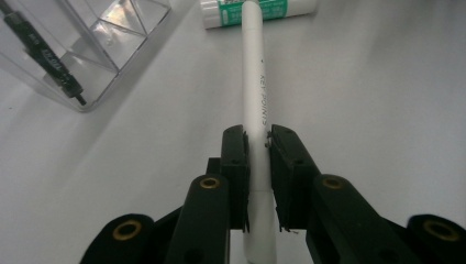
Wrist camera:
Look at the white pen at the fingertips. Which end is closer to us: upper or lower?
Lower.
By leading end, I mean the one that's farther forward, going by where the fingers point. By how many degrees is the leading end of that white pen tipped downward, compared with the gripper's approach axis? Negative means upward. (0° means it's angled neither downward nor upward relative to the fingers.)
-54
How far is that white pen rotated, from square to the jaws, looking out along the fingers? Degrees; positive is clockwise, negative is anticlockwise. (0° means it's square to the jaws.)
-2
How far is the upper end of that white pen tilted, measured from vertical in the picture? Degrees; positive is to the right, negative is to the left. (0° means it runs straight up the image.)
-3
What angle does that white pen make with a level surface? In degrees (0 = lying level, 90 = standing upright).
6°.
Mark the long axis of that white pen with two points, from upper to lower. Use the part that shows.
(249, 0) and (264, 263)
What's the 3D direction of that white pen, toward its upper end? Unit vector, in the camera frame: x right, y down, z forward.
[-0.02, -0.95, 0.30]
